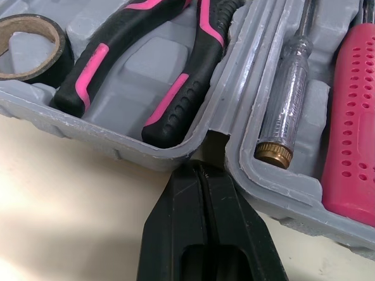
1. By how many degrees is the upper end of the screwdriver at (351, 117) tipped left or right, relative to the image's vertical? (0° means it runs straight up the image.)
5 deg right
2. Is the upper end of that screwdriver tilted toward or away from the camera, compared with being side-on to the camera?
away
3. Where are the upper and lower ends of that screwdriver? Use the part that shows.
(361, 1) and (343, 221)
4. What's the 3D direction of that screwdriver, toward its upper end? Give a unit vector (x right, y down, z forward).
(0.35, -0.79, 0.50)
